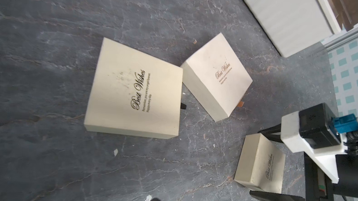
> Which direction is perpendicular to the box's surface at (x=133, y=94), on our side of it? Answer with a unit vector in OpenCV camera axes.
x=0.39, y=-0.32, z=-0.86
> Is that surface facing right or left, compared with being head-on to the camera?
Right.
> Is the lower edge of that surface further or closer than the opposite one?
Closer.
